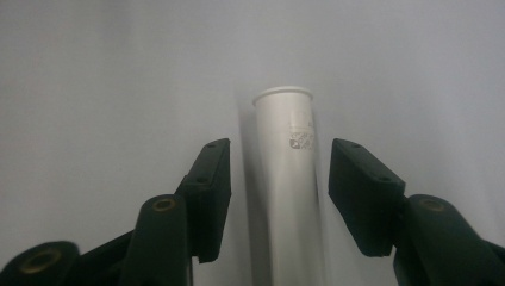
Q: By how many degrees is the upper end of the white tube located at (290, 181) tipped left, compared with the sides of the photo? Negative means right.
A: 5
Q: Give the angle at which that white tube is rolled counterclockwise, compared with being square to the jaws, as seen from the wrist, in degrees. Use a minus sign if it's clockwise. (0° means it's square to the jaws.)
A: 4
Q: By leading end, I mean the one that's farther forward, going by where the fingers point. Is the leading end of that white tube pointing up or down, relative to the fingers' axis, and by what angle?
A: Up by 62°.
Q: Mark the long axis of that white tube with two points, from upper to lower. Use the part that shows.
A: (282, 87) and (299, 285)
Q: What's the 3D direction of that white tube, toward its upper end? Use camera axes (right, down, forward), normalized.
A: (-0.06, -0.98, 0.17)
